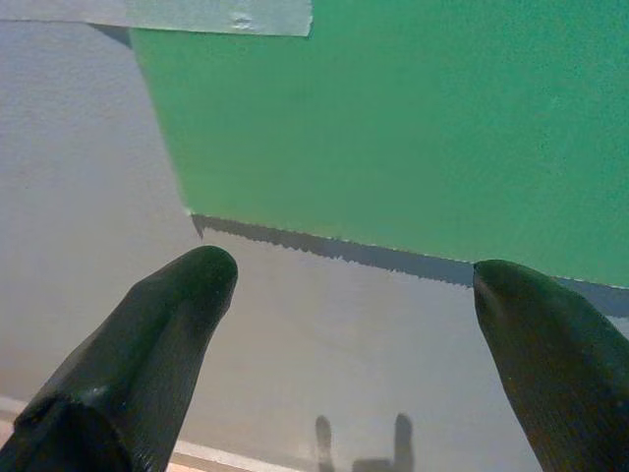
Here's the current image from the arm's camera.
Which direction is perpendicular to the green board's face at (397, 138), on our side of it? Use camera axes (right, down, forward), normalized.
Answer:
(-0.21, 0.73, -0.65)
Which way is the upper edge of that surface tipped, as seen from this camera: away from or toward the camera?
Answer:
Toward.
